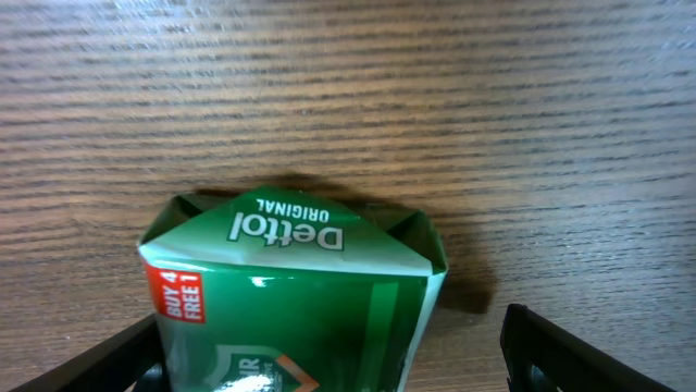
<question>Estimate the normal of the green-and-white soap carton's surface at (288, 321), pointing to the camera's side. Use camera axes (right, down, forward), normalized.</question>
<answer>x=0.03, y=0.37, z=-0.93</answer>
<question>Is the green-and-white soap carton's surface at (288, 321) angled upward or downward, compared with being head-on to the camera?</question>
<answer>Down.</answer>
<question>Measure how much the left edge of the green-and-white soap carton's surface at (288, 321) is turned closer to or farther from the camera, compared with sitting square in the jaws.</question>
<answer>Closer by 2 degrees.</answer>
